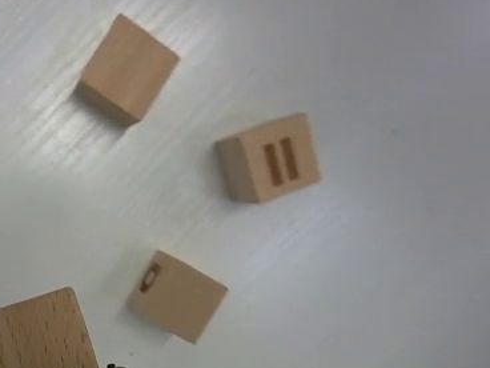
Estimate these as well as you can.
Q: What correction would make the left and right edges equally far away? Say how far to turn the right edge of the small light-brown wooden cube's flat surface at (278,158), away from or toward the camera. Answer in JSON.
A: {"turn": "toward", "degrees": 25}
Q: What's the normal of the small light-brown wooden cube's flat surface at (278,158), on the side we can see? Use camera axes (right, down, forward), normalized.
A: [0.37, -0.01, -0.93]
